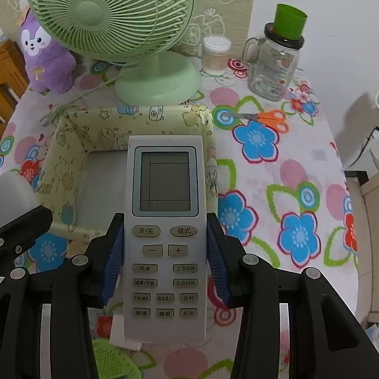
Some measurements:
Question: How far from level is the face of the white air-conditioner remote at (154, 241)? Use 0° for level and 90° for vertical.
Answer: 8°.

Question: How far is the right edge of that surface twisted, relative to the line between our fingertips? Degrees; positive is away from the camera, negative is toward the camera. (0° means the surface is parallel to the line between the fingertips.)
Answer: -1

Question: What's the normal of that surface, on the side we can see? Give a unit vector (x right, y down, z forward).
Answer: (0.09, -0.23, -0.97)

